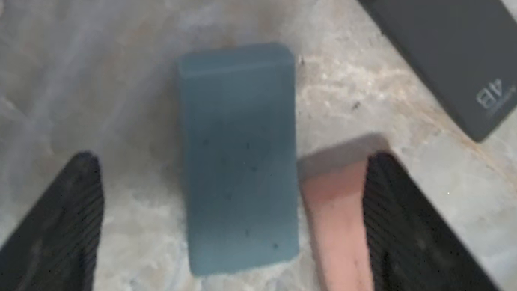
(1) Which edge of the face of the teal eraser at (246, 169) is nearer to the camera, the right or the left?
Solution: Left
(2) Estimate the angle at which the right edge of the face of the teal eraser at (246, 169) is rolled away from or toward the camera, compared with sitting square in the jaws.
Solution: 11 deg away
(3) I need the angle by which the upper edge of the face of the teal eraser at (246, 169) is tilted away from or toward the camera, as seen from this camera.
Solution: 35 deg toward
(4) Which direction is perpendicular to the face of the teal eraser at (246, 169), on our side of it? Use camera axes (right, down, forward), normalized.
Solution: (0.22, 0.53, -0.82)
